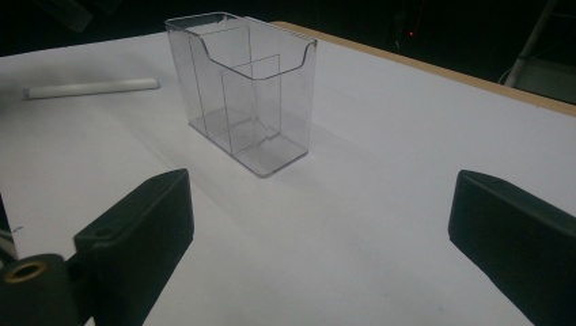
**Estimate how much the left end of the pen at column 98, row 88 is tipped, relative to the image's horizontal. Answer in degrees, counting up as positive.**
-4

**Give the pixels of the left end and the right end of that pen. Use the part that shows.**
column 22, row 94 and column 159, row 83

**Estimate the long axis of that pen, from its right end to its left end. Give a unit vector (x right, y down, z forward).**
x=-0.96, y=0.14, z=-0.23

